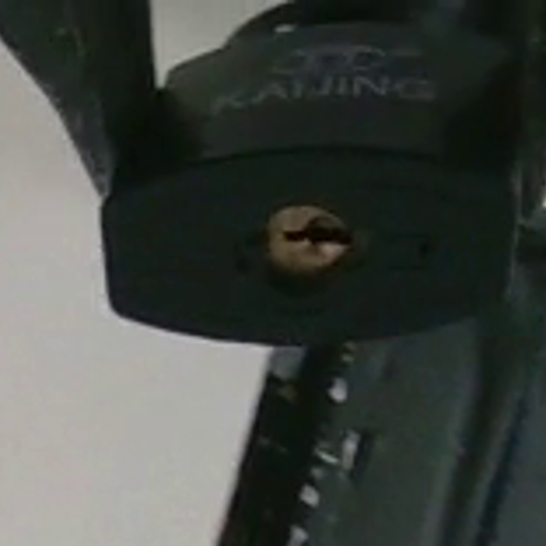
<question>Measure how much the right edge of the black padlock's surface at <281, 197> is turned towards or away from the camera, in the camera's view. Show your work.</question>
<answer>Normal (right, down, forward): x=-0.09, y=0.47, z=-0.88
Result: Towards by 6 deg</answer>
